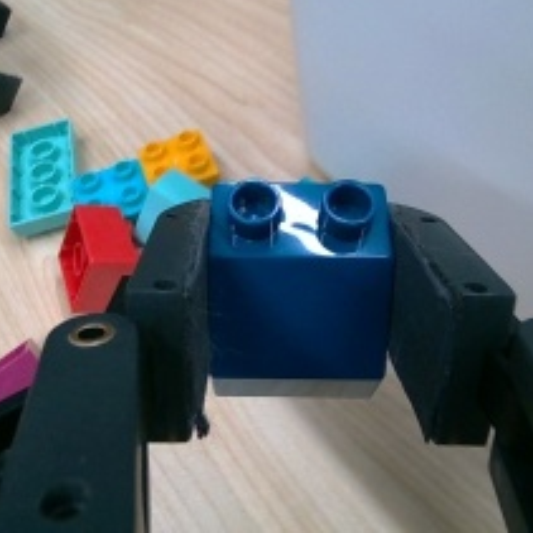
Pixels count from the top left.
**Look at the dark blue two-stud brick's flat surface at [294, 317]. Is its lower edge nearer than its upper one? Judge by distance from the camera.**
No

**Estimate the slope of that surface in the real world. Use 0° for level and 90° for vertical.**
54 deg

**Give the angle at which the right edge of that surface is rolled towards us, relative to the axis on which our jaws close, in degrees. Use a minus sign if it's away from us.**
4

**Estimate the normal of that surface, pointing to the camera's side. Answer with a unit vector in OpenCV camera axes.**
[-0.03, 0.37, -0.93]

